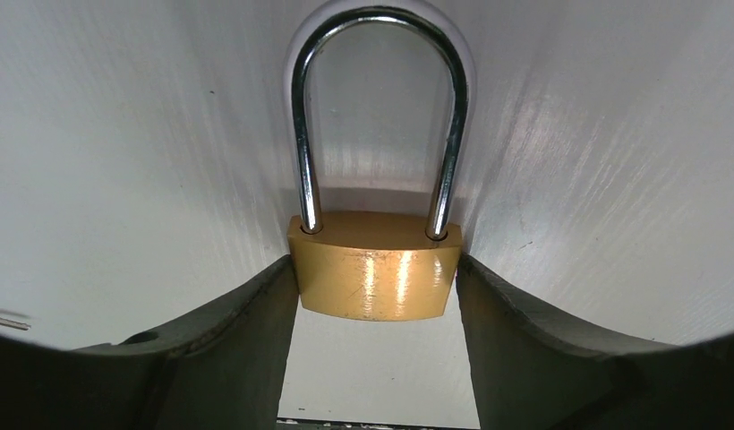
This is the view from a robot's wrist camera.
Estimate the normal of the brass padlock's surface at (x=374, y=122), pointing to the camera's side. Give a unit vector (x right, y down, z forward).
(-0.07, 0.74, -0.67)
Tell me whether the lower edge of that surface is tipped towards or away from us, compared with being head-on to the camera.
Away from us.
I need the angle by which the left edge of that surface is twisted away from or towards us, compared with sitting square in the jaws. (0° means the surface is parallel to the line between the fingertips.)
Away from us by 3 degrees.
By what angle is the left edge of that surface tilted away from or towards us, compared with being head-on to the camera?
Away from us by 4 degrees.
